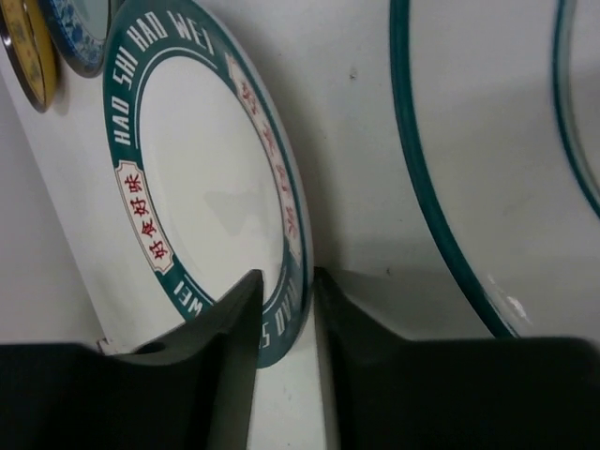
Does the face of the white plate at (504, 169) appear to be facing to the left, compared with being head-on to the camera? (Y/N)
Y
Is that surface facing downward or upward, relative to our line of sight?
down
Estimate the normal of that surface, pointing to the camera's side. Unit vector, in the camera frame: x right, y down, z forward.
x=-0.72, y=0.31, z=-0.62
